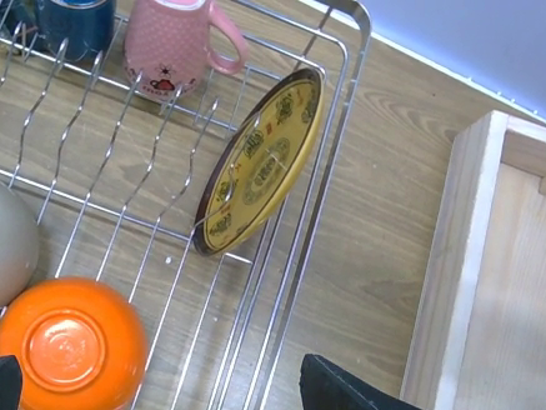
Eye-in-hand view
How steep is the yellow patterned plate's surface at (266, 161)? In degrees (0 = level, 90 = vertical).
69 degrees
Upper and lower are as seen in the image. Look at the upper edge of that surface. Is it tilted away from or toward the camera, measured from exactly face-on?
away from the camera
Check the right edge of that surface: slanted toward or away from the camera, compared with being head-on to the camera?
toward the camera
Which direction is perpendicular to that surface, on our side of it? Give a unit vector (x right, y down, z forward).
(-0.75, -0.44, -0.50)
